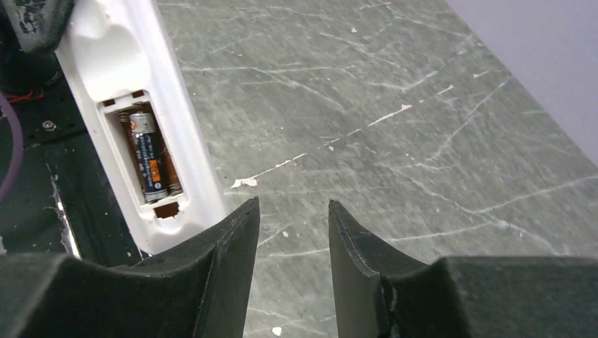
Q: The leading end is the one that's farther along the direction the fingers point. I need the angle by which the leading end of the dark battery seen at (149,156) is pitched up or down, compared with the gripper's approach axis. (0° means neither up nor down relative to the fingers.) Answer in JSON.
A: {"direction": "up", "degrees": 46}
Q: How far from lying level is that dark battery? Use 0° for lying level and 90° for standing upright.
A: 27°
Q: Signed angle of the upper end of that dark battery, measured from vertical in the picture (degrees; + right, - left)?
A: -12
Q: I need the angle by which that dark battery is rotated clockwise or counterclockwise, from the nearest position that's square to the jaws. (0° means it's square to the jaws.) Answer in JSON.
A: {"direction": "counterclockwise", "degrees": 13}
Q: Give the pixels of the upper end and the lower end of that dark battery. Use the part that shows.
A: (139,112) and (158,199)
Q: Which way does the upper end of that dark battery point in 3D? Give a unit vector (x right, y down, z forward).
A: x=-0.16, y=-0.98, z=-0.10
